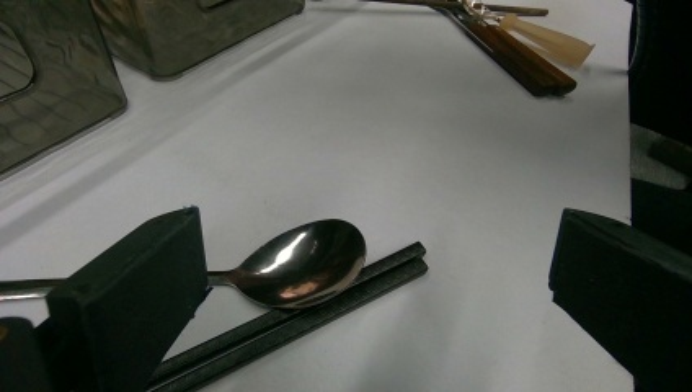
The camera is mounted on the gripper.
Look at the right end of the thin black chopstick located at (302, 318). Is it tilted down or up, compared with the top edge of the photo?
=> Up
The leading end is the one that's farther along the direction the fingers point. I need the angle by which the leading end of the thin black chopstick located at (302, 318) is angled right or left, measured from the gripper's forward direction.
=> Right by 62 degrees
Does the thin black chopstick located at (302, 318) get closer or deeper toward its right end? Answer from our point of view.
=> Deeper
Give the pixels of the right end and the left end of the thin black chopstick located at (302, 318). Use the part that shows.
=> (428, 257) and (149, 391)
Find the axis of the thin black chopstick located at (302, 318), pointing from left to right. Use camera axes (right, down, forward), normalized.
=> x=0.87, y=-0.31, z=0.39
